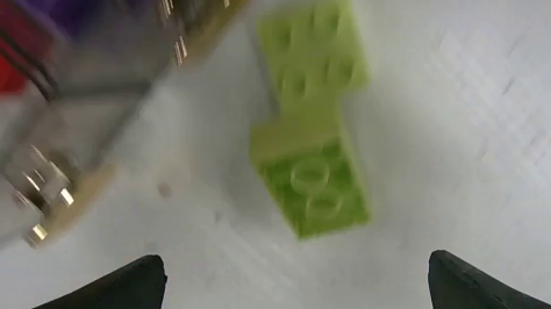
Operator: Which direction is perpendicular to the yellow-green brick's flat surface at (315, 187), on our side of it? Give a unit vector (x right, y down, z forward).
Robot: x=-0.02, y=0.64, z=-0.77
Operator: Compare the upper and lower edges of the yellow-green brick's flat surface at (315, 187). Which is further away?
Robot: lower
